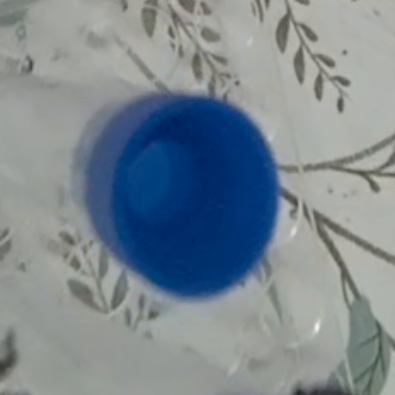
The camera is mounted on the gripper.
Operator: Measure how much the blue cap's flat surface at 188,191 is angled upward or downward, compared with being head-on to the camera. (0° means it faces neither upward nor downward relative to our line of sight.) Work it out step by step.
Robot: Normal (right, down, forward): x=0.20, y=0.19, z=-0.96
Result: 11 degrees downward
